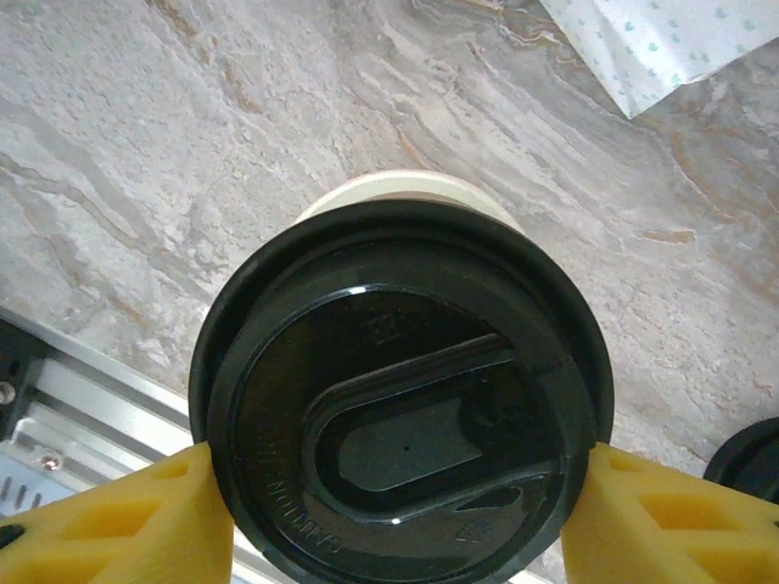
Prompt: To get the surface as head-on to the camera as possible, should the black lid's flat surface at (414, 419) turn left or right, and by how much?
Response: turn it right by 4°

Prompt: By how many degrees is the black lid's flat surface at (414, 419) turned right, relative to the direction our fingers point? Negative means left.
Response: -6

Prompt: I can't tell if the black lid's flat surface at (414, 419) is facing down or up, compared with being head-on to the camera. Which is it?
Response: down

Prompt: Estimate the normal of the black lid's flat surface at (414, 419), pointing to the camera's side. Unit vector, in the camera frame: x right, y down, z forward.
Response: (-0.11, 0.19, -0.98)

